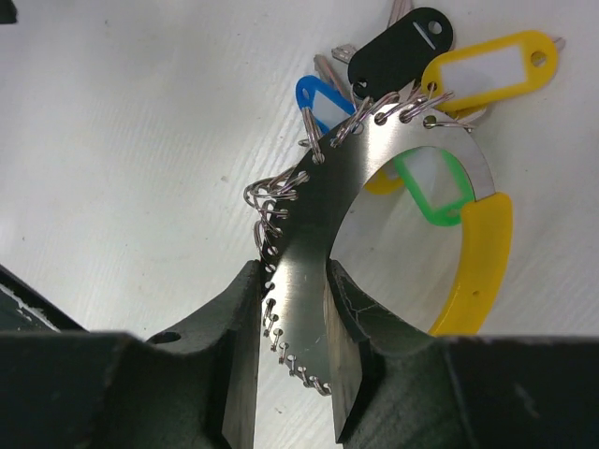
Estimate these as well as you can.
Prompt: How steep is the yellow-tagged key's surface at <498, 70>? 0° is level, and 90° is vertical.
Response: 8°

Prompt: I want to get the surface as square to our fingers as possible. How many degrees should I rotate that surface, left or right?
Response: Turn it right by 13°

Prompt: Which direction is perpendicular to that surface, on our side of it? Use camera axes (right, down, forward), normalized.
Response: (-0.17, 0.19, -0.97)

